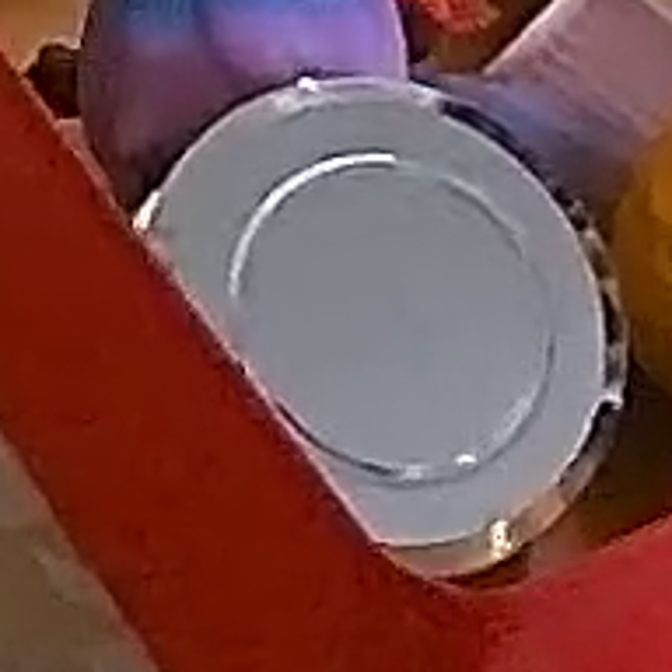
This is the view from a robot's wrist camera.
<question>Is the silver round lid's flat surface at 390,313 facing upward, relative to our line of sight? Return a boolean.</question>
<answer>True</answer>
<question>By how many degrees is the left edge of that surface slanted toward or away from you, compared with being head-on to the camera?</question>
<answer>Toward by 23°</answer>
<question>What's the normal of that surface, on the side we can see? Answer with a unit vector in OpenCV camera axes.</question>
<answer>x=0.36, y=-0.30, z=-0.88</answer>
